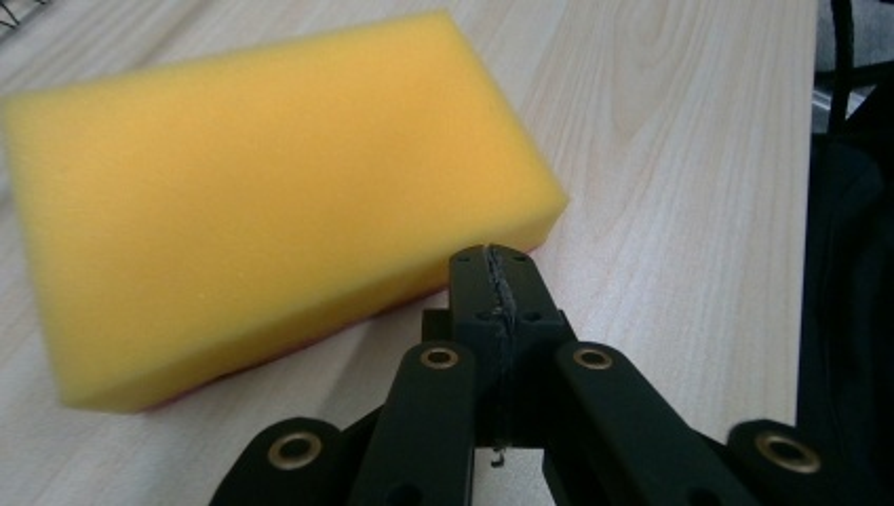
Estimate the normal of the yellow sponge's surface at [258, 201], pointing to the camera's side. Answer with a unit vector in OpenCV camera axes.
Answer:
x=0.16, y=-0.38, z=-0.91
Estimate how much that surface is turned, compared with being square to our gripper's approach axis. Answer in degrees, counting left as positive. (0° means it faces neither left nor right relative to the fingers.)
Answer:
-12
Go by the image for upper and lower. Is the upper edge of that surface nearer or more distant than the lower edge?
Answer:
More distant
